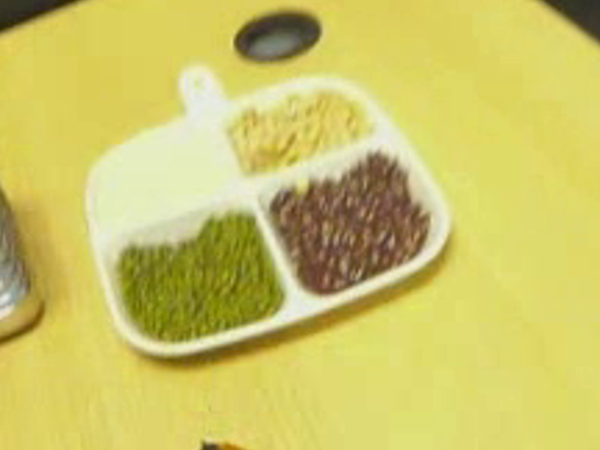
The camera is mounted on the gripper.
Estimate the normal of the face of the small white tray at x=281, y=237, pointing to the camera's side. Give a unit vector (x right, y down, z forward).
(-0.20, -0.60, -0.78)
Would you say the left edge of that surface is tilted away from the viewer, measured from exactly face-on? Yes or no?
Yes.
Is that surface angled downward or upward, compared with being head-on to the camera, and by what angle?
Up by 37°.
